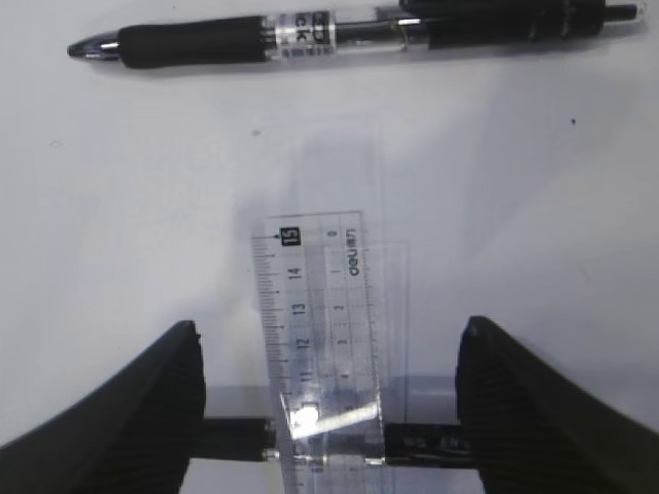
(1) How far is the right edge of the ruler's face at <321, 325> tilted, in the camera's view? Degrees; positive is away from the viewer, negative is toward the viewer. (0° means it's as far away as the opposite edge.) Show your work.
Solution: Normal (right, down, forward): [-0.05, 0.33, -0.94]
Result: -4
